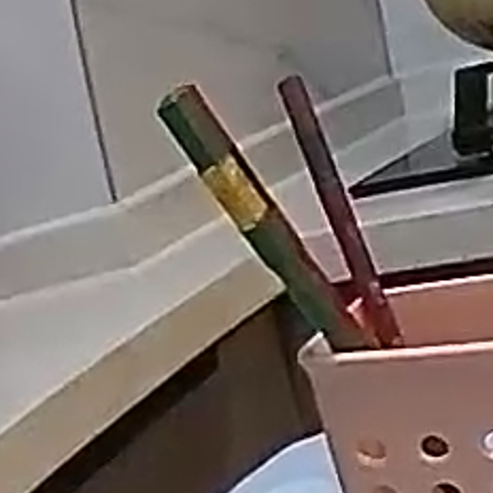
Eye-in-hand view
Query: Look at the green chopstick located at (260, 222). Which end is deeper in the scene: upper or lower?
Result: The lower end
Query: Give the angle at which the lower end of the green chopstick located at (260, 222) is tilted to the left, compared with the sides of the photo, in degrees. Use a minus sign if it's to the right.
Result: -35
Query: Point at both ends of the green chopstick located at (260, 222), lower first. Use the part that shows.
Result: (353, 352) and (171, 90)
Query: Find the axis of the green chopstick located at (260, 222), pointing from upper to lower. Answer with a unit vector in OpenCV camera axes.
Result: [0.58, 0.77, 0.26]
